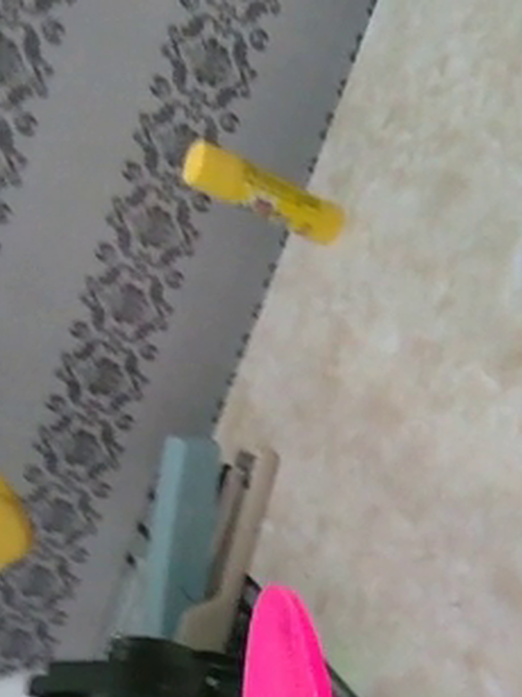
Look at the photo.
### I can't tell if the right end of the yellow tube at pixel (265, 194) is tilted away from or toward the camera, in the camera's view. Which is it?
away from the camera

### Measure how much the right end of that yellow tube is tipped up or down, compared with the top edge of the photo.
down by 27°

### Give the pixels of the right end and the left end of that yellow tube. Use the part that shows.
(340, 232) and (186, 155)

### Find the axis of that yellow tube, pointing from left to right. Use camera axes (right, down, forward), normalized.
[0.83, 0.30, 0.47]

